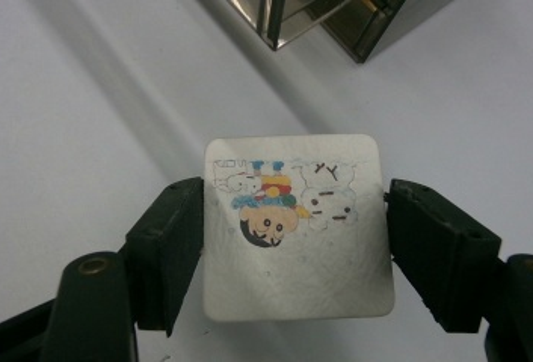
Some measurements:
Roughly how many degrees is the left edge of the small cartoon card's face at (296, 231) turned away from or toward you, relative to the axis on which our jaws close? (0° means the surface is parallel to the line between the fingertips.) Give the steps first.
Normal (right, down, forward): [0.01, -0.19, -0.98]
Line between the fingertips: [1.00, 0.01, 0.01]
Result: 0°
